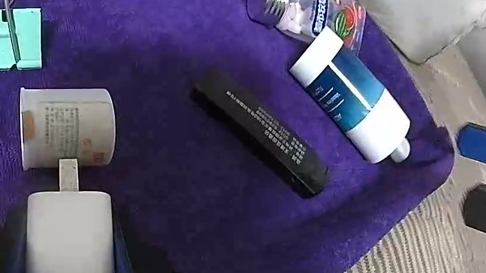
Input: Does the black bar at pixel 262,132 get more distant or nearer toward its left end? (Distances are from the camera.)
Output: nearer
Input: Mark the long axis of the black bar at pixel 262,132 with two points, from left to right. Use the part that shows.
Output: 199,77 and 322,190
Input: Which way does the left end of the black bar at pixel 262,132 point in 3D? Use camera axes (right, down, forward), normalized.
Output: [-0.75, -0.65, -0.14]
